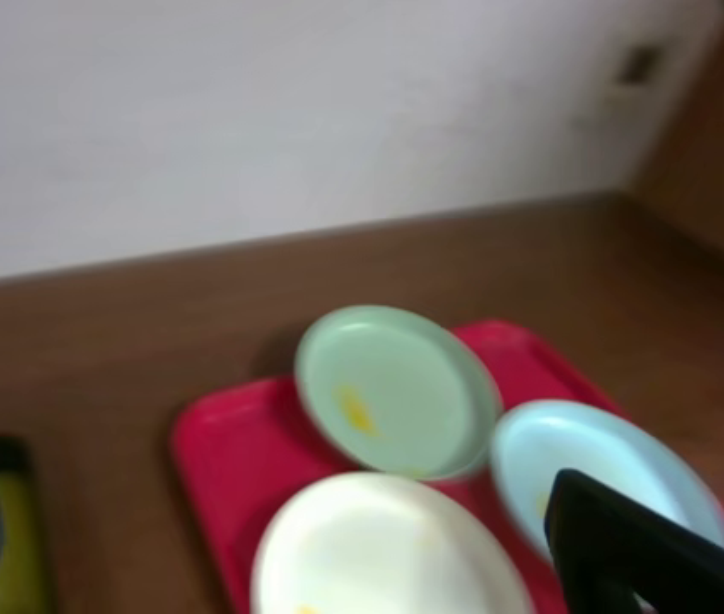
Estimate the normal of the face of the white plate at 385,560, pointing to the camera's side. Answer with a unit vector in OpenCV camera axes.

x=0.25, y=-0.73, z=-0.64

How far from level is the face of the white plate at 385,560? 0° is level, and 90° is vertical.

2 deg

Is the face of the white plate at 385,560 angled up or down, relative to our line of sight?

up

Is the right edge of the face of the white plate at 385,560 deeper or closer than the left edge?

deeper

